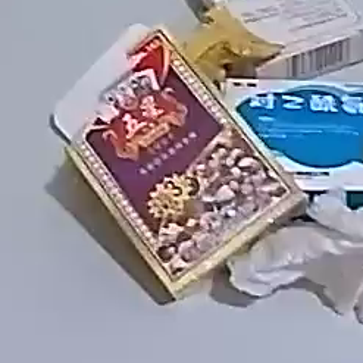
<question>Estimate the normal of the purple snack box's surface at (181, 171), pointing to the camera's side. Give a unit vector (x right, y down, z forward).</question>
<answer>x=-0.07, y=-0.26, z=-0.96</answer>
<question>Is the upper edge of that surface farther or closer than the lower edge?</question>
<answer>Farther</answer>
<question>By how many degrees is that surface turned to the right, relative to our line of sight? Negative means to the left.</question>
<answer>-4</answer>
